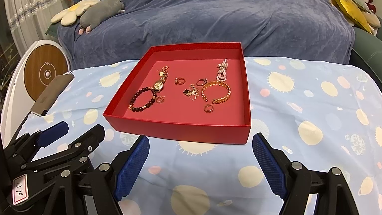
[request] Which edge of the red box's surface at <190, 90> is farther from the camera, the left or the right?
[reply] left
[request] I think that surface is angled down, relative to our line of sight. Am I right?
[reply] no
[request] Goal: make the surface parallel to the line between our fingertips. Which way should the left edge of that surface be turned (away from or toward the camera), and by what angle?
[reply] turn it 7 deg toward the camera
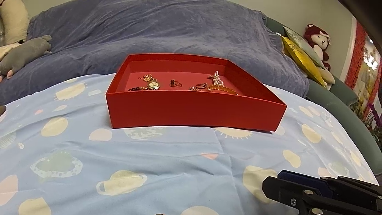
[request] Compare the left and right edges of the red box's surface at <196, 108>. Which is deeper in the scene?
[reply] right
